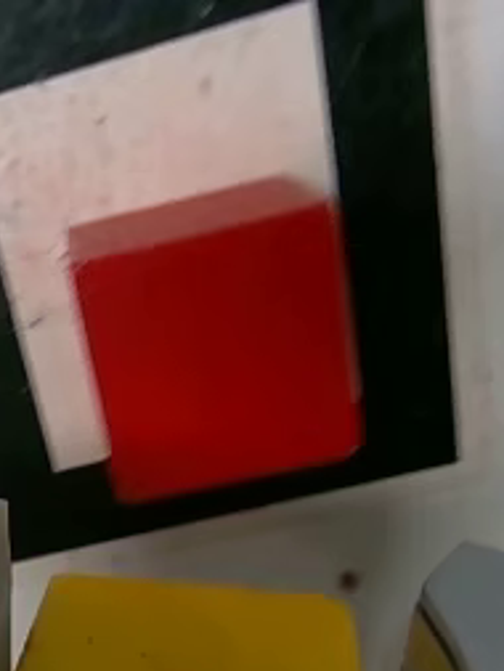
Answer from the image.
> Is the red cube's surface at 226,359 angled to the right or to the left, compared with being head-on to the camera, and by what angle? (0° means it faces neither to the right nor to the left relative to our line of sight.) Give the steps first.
Normal (right, down, forward): [0.15, 0.24, -0.96]
Result: right by 7 deg
